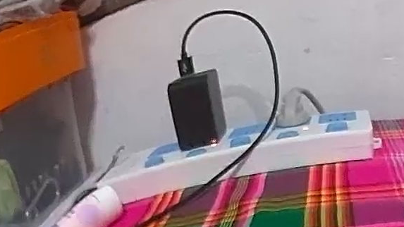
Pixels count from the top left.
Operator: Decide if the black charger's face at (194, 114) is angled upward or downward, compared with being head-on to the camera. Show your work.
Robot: Normal (right, down, forward): (-0.19, 0.24, -0.95)
Result: Down
